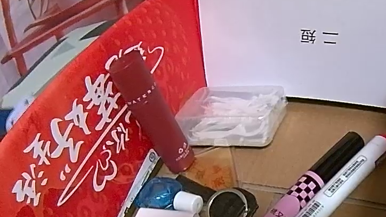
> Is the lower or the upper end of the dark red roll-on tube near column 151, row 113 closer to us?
Upper
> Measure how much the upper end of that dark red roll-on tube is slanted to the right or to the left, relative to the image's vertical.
Left by 30 degrees
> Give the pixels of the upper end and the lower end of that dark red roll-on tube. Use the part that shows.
column 120, row 56 and column 186, row 169
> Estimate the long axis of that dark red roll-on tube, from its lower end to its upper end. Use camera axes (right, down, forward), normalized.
[-0.43, -0.77, -0.47]
